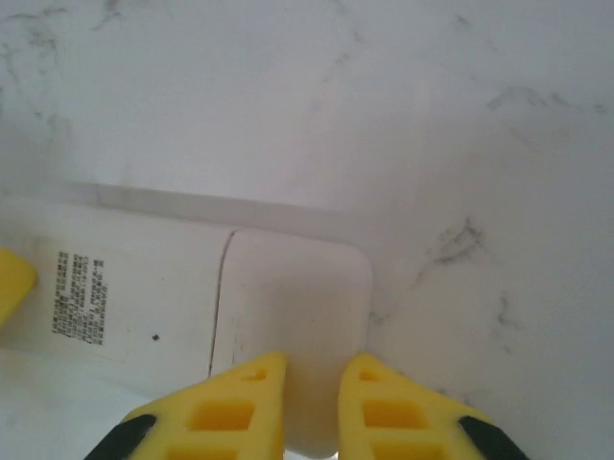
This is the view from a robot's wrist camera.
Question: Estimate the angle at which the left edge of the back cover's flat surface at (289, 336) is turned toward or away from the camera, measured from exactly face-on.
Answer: 16 deg away from the camera

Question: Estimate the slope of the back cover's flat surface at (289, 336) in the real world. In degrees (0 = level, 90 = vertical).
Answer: 5 deg

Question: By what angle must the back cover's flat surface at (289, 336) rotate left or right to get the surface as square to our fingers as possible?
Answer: Turn it 13 deg right

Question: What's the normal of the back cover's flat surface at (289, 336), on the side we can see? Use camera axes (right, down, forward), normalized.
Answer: (-0.22, -0.01, -0.98)

